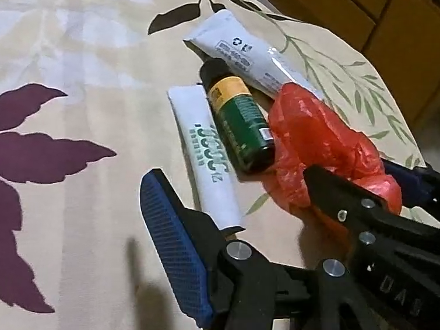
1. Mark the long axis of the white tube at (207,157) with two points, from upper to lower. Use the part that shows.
(183,83) and (227,233)
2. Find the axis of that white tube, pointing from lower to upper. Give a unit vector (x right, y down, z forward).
(-0.26, -0.77, 0.59)
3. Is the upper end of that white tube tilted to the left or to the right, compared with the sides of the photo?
left
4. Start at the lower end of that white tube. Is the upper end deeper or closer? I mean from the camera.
deeper
